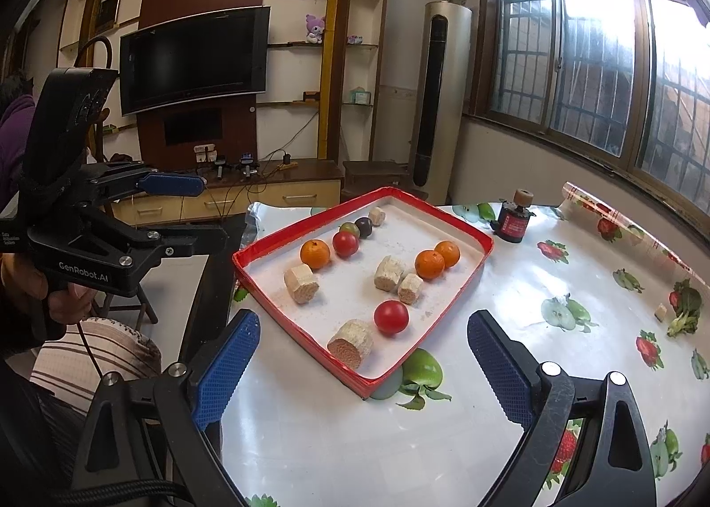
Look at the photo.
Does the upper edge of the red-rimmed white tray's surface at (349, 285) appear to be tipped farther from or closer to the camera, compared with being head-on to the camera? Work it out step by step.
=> Normal (right, down, forward): x=0.11, y=-0.78, z=-0.62
Result: Farther.
